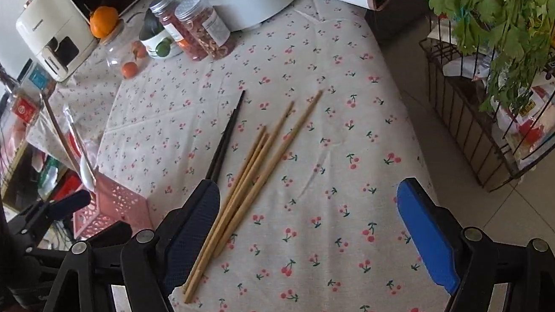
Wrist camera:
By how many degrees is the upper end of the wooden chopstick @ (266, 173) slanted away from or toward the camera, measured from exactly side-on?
Away by 6 degrees.

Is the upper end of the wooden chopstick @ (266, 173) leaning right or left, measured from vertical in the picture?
Right.

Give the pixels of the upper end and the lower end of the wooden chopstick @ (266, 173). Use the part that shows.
(321, 90) and (212, 255)

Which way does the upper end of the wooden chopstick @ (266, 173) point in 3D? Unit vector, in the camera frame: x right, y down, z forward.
(0.55, -0.82, 0.17)

